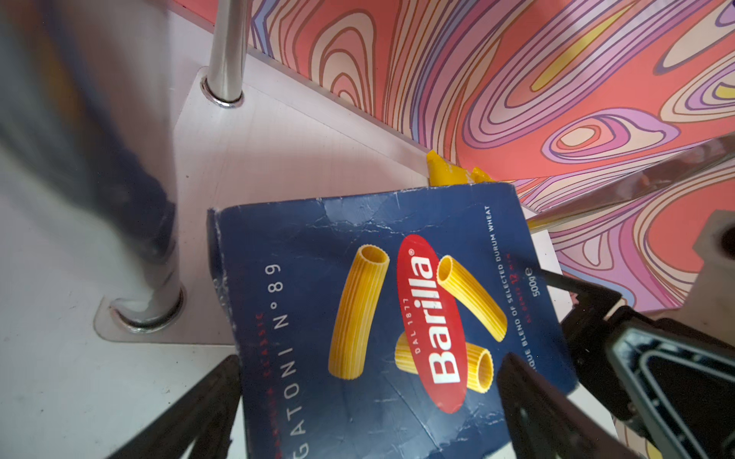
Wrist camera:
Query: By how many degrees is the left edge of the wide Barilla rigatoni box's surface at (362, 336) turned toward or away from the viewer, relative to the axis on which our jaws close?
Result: toward by 25°
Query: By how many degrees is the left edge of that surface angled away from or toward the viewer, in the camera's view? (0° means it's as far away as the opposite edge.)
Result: toward by 24°
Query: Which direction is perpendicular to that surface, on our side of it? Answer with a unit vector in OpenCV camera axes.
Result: (0.42, -0.33, -0.85)
